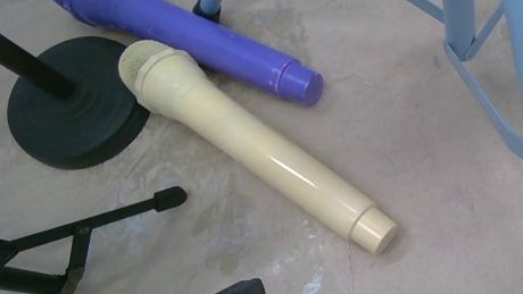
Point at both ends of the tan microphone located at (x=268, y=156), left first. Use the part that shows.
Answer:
(x=123, y=52) and (x=389, y=242)
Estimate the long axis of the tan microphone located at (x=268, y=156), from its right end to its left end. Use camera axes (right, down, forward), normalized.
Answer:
(-0.70, -0.52, 0.48)
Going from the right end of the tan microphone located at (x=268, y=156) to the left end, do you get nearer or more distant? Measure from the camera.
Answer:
More distant
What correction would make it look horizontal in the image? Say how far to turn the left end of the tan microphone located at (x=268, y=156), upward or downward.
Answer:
Turn it 36 degrees down
